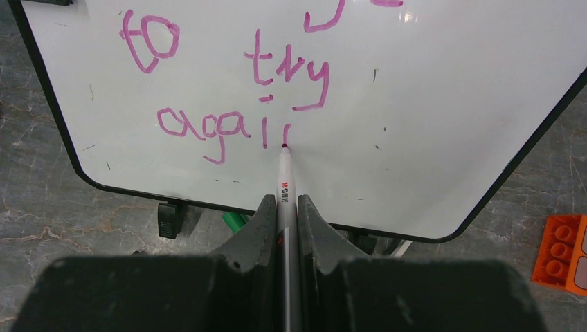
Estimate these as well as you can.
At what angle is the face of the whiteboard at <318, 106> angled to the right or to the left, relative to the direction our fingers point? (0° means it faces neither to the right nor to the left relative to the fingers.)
5° to the left
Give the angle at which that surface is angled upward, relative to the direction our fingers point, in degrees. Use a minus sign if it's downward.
14
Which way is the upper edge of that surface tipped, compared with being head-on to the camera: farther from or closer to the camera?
closer to the camera
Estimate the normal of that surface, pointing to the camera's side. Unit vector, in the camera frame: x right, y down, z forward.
(-0.09, 0.59, -0.80)
